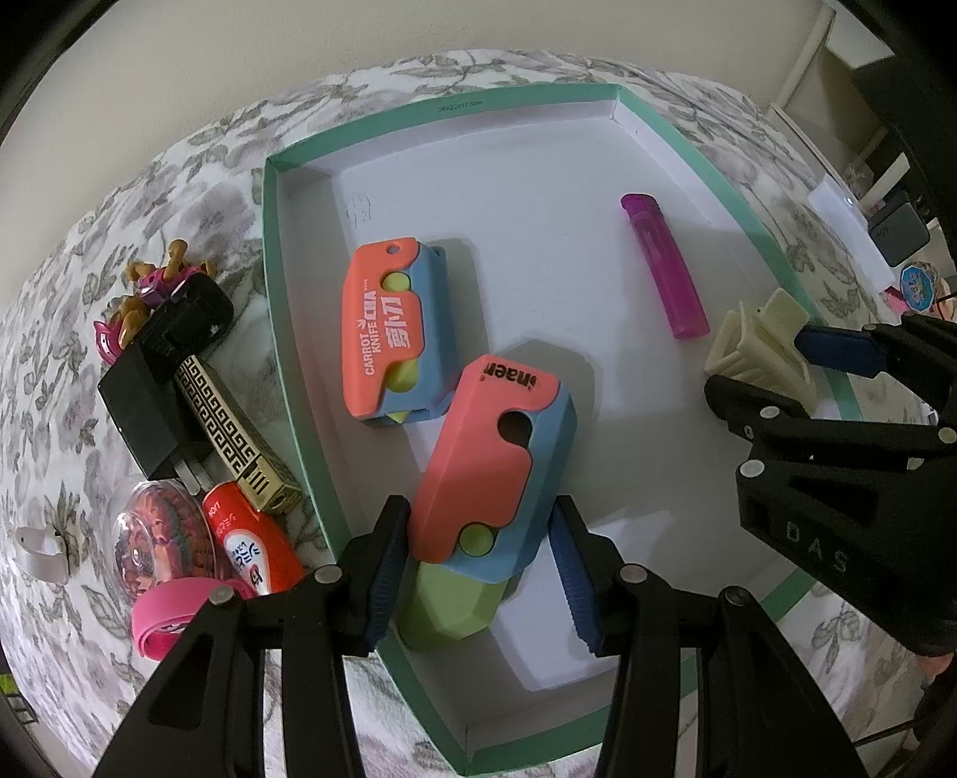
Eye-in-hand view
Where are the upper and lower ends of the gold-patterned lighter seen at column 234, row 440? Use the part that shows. column 185, row 359 and column 291, row 516
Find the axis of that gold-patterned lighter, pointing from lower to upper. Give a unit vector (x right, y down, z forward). [-0.74, -0.65, 0.18]
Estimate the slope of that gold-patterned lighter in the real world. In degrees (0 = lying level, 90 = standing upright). 1 degree.
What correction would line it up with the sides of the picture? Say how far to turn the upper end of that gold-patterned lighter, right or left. Turn it right by 34 degrees.
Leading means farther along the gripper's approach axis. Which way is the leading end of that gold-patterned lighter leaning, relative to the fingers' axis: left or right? Left.
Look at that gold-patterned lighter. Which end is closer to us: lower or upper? Lower.
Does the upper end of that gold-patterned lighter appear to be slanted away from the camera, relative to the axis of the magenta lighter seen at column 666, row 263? Yes.
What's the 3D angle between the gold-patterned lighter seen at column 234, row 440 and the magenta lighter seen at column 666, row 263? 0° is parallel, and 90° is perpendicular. 39 degrees.
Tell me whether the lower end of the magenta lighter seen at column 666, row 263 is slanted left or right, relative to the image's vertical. Right.
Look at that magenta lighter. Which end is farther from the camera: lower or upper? Upper.
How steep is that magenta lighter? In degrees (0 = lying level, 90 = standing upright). 2 degrees.
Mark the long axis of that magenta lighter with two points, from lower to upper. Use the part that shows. column 694, row 339 and column 633, row 191
